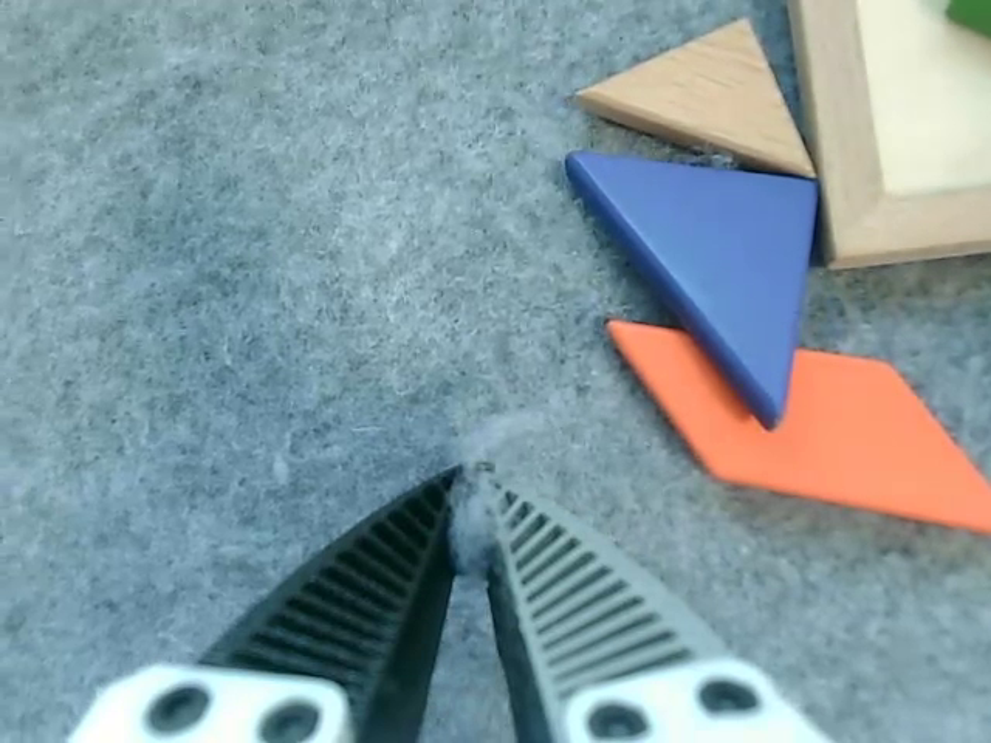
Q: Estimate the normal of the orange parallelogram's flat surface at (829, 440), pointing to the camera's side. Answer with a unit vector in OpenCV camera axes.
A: (-0.22, -0.15, -0.96)
